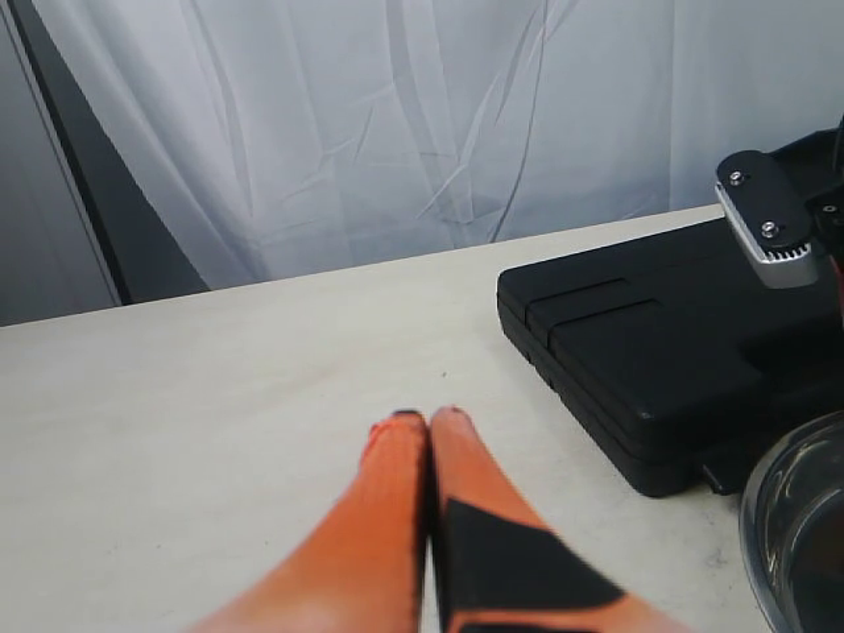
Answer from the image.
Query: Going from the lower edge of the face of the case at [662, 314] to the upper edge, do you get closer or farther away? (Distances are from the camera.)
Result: Farther away.
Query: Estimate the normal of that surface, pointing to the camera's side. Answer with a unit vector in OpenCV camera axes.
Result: (-0.13, -0.86, -0.50)
